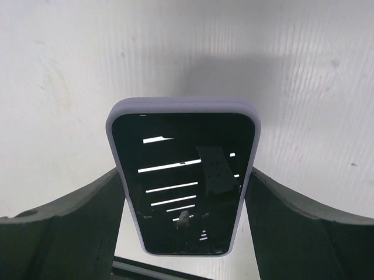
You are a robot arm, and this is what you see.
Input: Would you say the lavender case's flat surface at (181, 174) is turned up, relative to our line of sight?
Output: no
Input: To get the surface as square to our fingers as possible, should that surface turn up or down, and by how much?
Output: turn it 14° down
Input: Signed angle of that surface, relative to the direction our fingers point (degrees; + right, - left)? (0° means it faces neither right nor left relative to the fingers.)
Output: 0
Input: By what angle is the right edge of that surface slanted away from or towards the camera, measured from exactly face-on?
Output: 2° towards the camera
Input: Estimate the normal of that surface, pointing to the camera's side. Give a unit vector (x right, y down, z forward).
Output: (-0.01, 0.58, -0.81)
